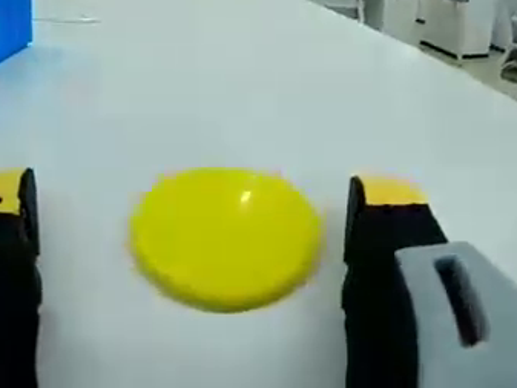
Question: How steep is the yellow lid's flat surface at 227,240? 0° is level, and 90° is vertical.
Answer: 1 degree

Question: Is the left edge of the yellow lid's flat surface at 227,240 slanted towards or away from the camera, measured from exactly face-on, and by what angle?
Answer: 8 degrees towards

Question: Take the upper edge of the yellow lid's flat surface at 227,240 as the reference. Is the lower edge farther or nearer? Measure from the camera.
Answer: nearer

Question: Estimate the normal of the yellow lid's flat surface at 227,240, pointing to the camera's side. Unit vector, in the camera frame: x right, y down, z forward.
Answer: x=0.14, y=-0.74, z=-0.66

